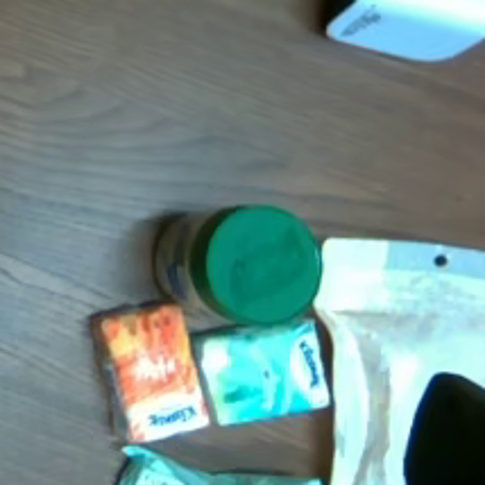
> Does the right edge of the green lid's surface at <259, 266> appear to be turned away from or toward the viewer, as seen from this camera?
Away from the viewer.
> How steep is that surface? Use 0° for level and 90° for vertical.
1°.
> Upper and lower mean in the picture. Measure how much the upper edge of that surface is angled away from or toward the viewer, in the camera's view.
0°.
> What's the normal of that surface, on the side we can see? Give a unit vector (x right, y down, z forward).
(0.42, -0.03, -0.91)
